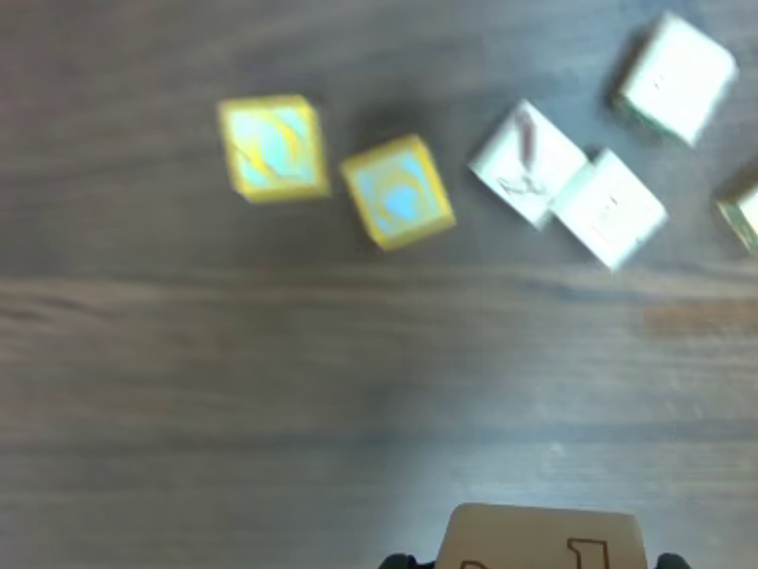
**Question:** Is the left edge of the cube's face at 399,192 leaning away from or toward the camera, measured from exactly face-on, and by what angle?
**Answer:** away by 5 degrees

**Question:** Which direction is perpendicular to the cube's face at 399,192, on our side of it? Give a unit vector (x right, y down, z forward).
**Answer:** [-0.11, 0.23, -0.97]

